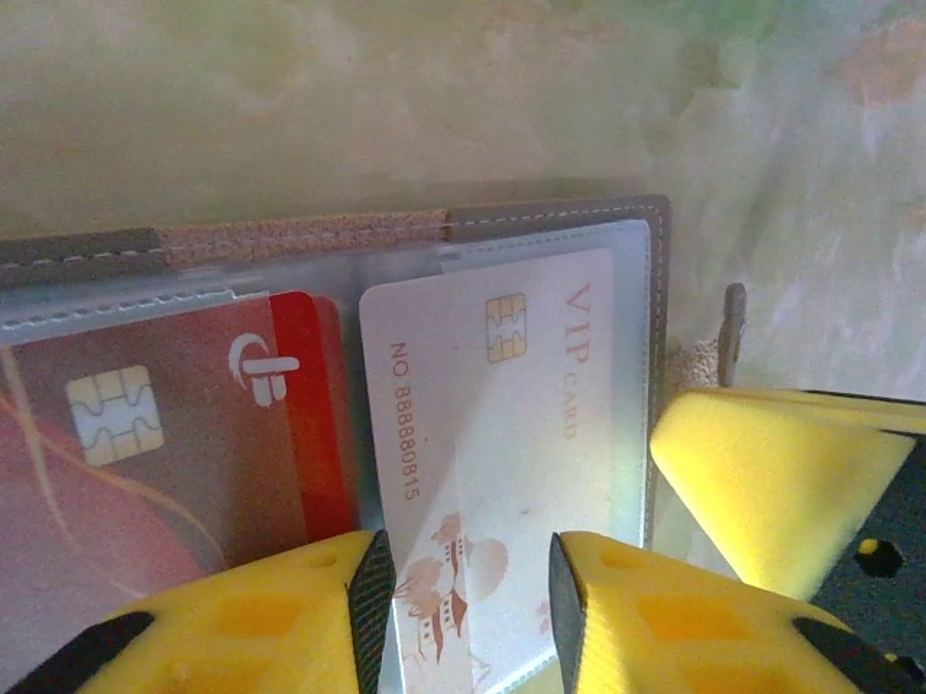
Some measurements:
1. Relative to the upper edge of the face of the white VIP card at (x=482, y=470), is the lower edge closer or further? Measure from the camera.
further
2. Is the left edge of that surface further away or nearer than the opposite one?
nearer
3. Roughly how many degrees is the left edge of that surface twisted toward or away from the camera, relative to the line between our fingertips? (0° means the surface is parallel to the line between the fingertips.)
38° toward
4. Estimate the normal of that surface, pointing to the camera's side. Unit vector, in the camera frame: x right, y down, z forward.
(0.60, 0.17, -0.78)
